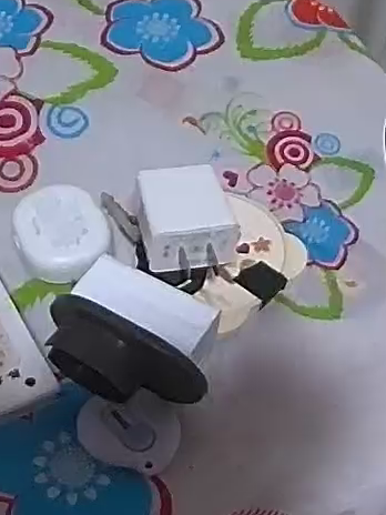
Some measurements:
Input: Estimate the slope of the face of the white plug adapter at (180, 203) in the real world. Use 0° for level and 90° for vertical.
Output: 9 degrees
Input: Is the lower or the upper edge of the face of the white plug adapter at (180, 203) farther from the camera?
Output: the upper edge
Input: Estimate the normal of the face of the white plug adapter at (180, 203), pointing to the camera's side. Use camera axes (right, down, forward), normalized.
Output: x=0.04, y=-0.66, z=-0.75
